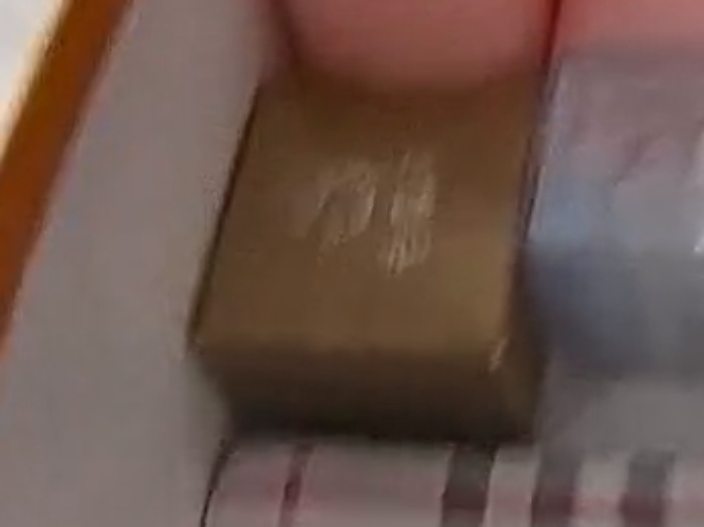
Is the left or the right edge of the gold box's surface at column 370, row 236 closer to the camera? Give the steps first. Normal (right, down, forward): x=-0.22, y=-0.53, z=-0.82
Result: The right edge.
